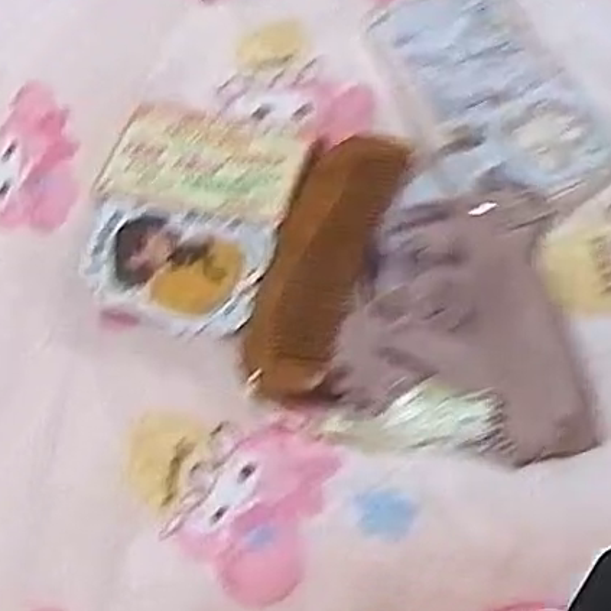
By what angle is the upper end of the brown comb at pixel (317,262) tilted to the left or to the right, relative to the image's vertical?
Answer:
to the right by 21 degrees
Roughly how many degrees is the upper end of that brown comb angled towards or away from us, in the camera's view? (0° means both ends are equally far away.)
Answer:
away from us by 28 degrees
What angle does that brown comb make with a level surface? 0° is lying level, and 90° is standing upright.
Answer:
2 degrees
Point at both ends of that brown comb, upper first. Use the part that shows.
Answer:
(374,125) and (269,402)
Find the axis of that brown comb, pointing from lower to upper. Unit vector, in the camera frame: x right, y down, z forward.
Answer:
[0.34, -0.84, 0.42]
